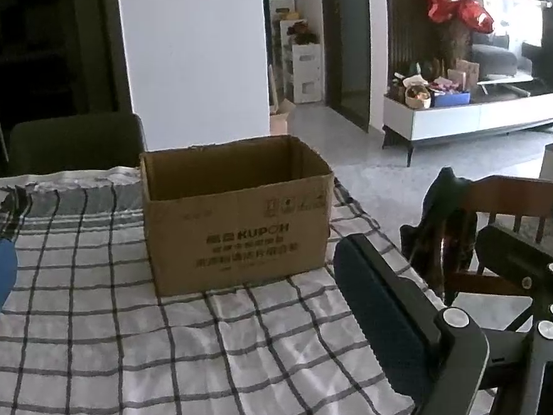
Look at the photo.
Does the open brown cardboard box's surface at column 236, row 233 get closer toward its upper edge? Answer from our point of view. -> yes
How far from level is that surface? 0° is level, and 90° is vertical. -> 88°
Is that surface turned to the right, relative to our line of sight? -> yes
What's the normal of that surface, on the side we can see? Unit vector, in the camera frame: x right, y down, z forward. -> (0.31, 0.52, -0.79)
